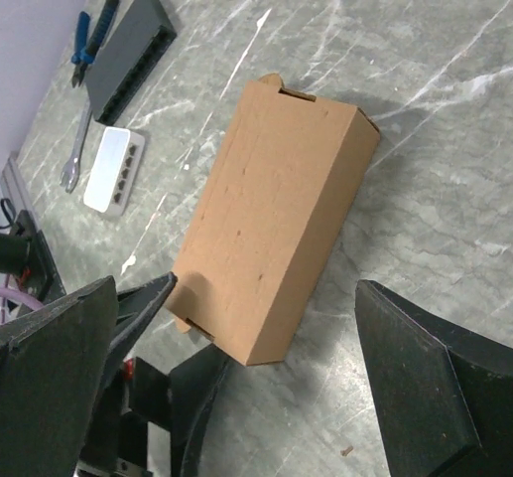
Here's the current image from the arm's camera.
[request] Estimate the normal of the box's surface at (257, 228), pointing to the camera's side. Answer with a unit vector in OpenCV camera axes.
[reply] [-0.63, -0.18, -0.75]
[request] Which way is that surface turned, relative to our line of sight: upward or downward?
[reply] Upward.
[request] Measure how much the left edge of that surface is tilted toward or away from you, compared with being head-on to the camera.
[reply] 40° away from me.
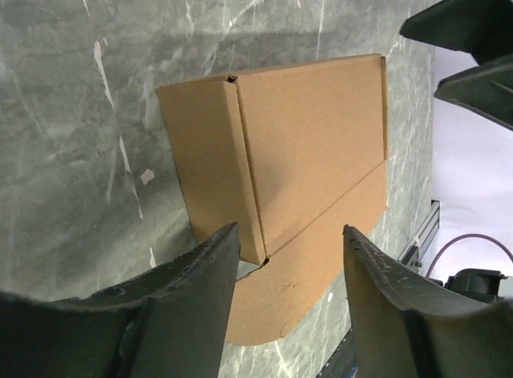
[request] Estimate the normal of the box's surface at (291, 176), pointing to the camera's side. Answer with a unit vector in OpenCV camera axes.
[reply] [0.76, 0.09, -0.65]
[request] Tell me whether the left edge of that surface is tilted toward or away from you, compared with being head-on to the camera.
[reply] Toward me.
